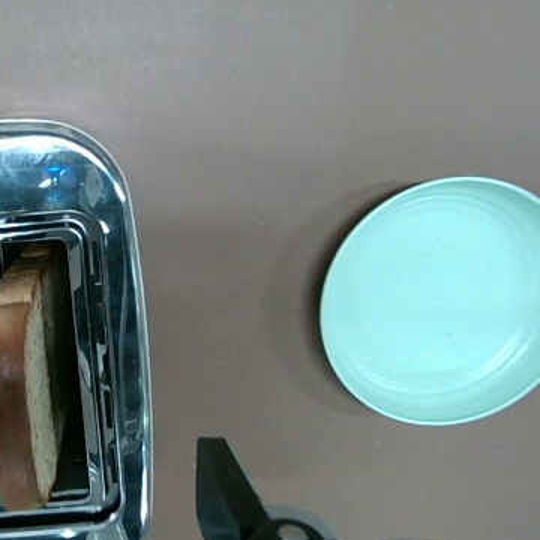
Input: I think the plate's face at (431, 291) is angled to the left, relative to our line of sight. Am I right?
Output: no
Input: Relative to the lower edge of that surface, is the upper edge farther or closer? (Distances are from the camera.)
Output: closer
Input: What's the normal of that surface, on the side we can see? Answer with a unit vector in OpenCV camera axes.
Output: (0.32, 0.25, -0.92)
